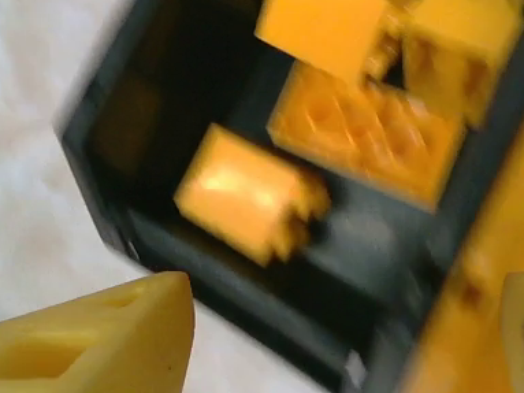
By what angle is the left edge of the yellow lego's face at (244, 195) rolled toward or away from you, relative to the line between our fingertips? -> away by 15 degrees
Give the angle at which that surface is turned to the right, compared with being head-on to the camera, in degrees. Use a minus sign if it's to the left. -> -25
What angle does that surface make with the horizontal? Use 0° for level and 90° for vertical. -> 2 degrees
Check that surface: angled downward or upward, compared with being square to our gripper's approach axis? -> up
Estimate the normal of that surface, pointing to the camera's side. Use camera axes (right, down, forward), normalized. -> [-0.39, -0.01, -0.92]
